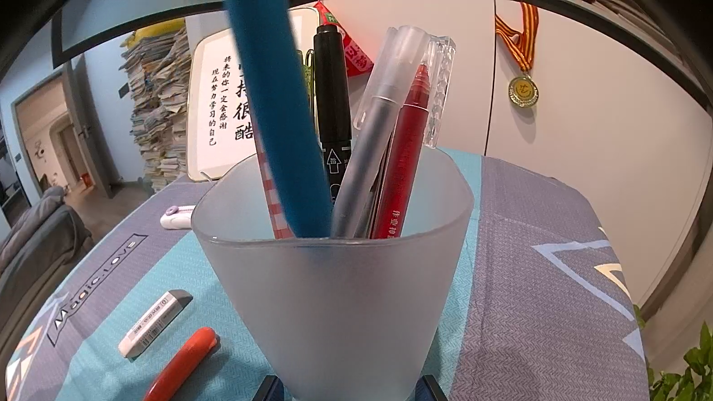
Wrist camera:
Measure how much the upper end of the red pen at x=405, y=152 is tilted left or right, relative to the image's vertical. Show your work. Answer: Ends: upper x=424, y=65; lower x=383, y=241
Result: 13° right
